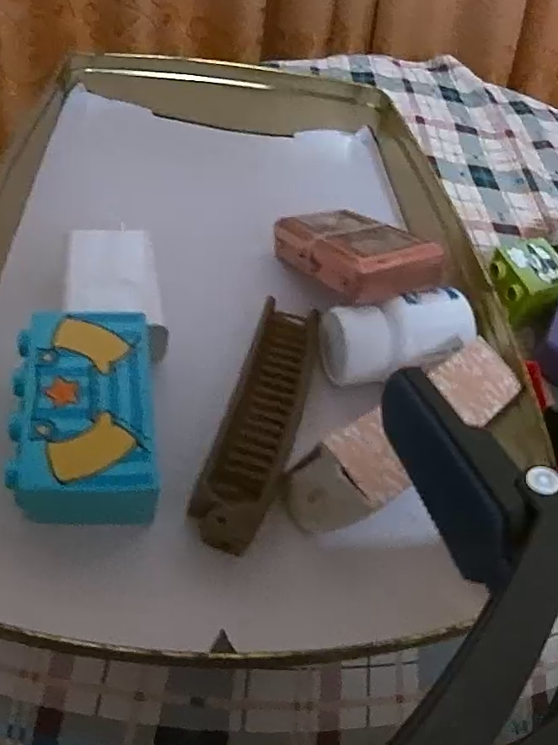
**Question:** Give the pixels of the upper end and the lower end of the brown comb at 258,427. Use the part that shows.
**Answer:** 295,303 and 215,548

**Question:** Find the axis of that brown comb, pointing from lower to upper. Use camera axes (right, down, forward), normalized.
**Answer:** x=0.22, y=-0.77, z=0.60

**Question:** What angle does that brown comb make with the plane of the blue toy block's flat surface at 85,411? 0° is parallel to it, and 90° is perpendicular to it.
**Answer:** 0 degrees.

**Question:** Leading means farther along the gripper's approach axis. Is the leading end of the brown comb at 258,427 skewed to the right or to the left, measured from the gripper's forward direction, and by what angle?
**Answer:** 23 degrees to the right.

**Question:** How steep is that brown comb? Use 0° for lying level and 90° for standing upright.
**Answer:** 2 degrees.

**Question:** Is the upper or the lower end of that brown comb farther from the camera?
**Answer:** The upper end.

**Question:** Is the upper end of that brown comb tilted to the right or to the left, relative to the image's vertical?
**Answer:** To the right.

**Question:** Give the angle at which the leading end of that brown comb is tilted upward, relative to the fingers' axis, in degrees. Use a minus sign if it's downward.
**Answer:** 23

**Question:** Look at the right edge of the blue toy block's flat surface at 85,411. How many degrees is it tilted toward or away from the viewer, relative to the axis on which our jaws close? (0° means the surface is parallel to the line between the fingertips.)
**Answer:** 4 degrees away from the viewer.

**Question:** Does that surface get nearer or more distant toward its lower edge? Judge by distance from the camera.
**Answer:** Nearer.

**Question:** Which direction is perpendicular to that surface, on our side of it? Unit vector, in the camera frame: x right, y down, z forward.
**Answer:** x=0.24, y=-0.55, z=-0.80

